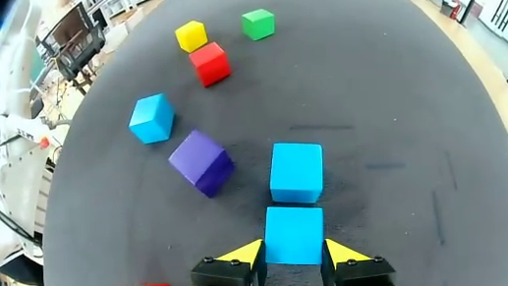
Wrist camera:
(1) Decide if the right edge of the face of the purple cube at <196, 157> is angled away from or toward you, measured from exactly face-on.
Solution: Toward.
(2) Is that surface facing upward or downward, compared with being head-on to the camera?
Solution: Up.
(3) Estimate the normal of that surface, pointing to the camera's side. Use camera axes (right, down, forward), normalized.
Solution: (-0.14, -0.49, -0.86)
